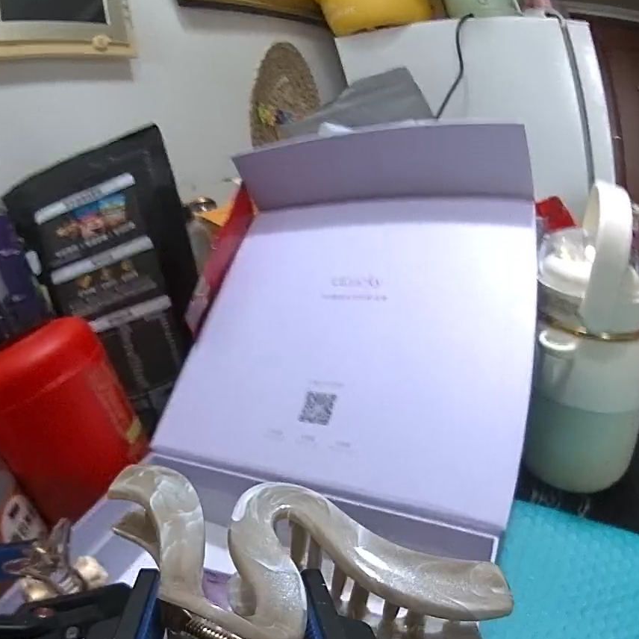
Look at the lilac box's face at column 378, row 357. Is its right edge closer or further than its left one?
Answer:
closer
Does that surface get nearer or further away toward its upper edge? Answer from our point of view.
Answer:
further away
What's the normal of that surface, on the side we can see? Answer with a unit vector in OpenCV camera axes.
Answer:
x=-0.36, y=-0.58, z=-0.73
